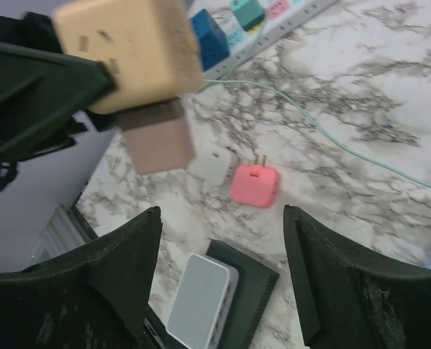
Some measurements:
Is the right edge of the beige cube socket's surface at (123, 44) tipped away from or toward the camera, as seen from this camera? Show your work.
Normal (right, down, forward): [-0.21, 0.33, -0.92]
Result: toward

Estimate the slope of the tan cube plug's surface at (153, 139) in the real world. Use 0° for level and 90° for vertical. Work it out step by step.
Normal (right, down, forward): [-0.22, 0.40, -0.89]
Up: [-0.57, -0.31, -0.76]
Result: 47°

